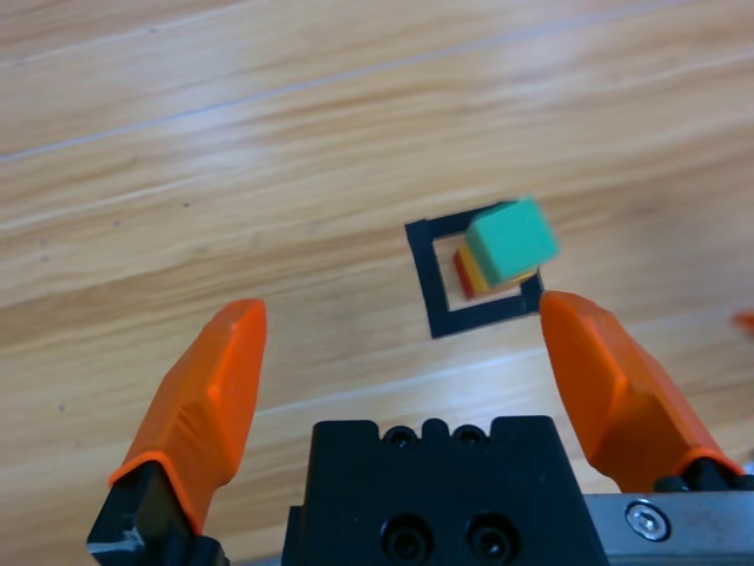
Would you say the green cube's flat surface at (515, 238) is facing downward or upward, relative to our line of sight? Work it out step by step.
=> Normal (right, down, forward): x=-0.05, y=-0.10, z=-0.99
Result: Upward.
